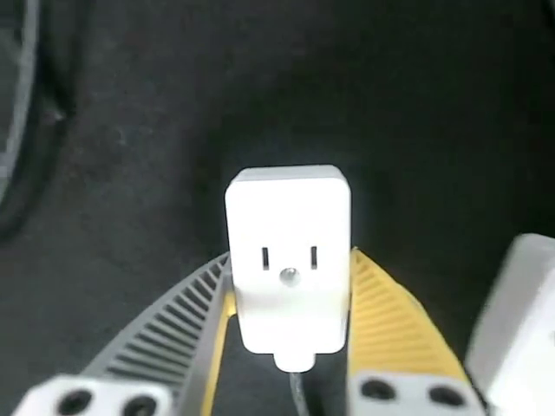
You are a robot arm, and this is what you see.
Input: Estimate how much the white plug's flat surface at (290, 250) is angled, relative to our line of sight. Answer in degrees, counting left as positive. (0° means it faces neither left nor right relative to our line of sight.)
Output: 4
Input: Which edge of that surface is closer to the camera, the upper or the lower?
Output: The upper edge
